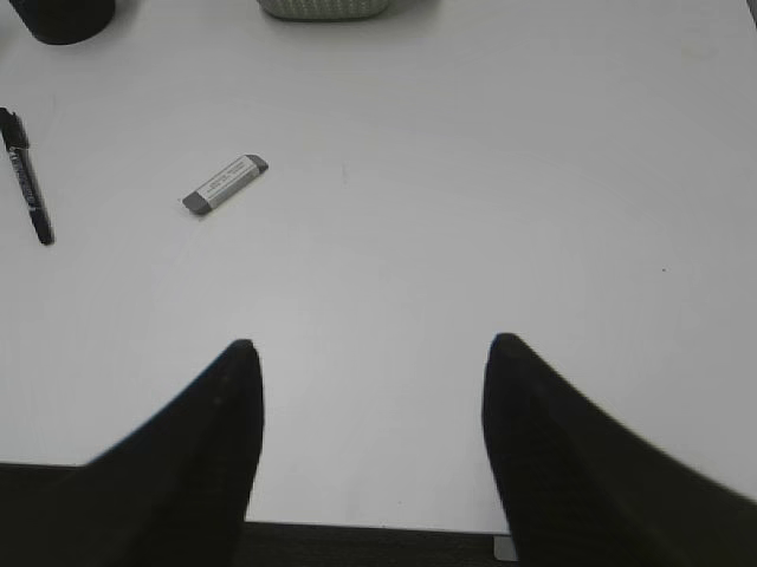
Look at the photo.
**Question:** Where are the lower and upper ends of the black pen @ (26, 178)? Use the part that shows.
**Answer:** (47, 244) and (4, 107)

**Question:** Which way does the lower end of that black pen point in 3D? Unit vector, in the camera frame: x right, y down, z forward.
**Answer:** (0.48, 0.78, -0.40)

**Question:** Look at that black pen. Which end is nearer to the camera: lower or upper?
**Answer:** Lower.

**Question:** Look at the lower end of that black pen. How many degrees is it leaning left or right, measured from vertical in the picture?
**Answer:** 17 deg right.

